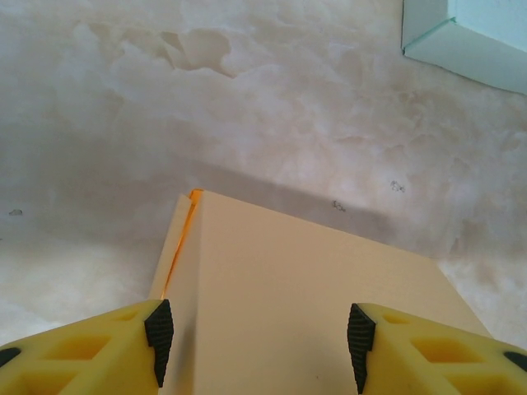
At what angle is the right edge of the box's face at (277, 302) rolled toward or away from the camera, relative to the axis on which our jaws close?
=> away by 26 deg
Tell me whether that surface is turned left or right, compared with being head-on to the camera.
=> right
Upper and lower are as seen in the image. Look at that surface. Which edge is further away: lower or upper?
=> upper
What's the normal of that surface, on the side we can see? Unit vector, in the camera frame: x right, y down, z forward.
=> [0.44, -0.74, -0.51]
